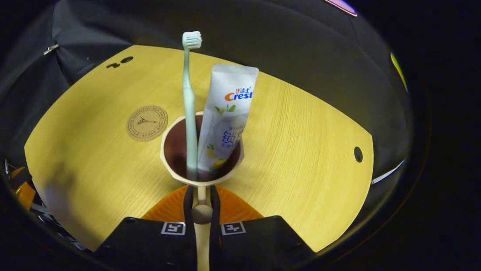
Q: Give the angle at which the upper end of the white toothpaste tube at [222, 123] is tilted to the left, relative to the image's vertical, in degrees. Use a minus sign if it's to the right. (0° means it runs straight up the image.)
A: -17
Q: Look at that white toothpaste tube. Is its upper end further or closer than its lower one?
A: Closer
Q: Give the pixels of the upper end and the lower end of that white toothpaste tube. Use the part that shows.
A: [238, 63] and [203, 181]
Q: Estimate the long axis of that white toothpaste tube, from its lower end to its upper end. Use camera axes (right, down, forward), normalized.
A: (0.29, -0.79, -0.54)
